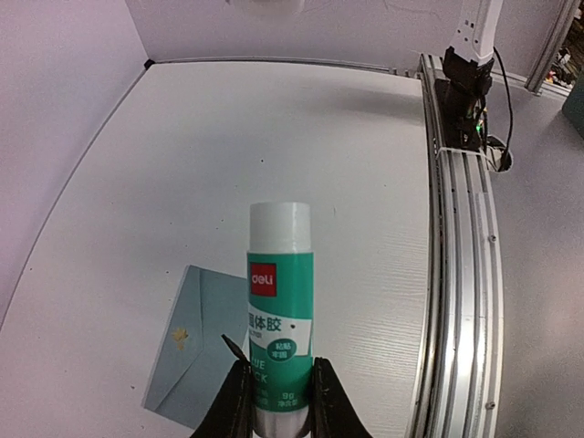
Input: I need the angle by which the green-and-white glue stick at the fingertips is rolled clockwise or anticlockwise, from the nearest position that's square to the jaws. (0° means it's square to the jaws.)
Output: 1° clockwise.
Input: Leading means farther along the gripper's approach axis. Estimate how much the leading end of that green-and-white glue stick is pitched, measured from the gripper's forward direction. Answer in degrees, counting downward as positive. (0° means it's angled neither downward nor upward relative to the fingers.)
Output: -60
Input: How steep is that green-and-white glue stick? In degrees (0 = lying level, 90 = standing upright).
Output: 26°.
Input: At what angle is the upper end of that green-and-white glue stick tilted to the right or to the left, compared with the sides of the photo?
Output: 0°.
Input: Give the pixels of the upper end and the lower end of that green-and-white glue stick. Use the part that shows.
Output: (282, 203) and (280, 437)
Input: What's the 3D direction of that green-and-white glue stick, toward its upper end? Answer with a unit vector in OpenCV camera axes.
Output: x=0.01, y=-1.00, z=0.07
